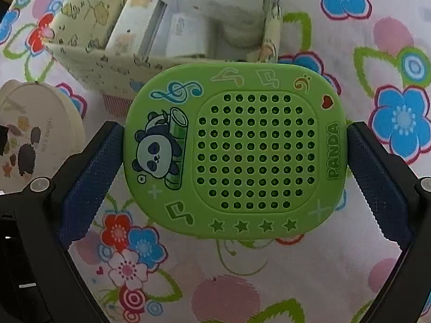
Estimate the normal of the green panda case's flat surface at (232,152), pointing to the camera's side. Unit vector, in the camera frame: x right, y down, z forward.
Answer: (-0.07, 0.05, -1.00)
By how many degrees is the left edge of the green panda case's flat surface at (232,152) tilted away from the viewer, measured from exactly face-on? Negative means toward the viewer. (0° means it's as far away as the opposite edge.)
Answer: 1
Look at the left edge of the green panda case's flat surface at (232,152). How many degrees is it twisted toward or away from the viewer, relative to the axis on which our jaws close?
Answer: 0 deg
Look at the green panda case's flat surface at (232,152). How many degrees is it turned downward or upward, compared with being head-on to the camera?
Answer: 1 deg down
